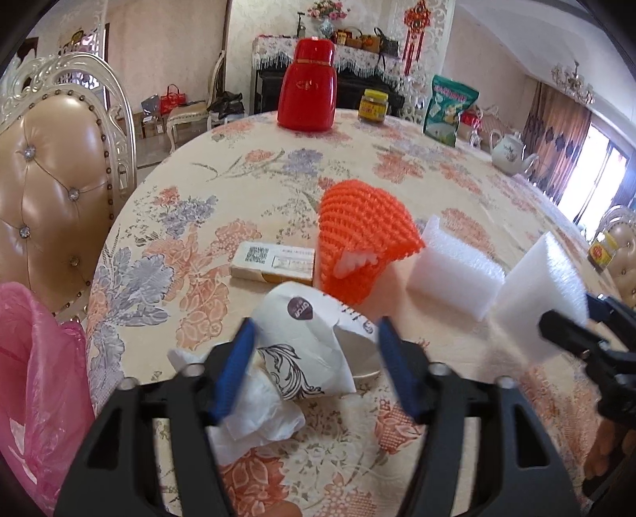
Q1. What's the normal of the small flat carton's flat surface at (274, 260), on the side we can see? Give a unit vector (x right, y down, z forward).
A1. x=0.09, y=-0.66, z=-0.75

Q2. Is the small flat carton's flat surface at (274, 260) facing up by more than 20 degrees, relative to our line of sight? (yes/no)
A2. Yes.

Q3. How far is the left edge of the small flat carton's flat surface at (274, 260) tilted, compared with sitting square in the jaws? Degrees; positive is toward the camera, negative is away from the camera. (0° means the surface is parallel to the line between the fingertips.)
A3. 4

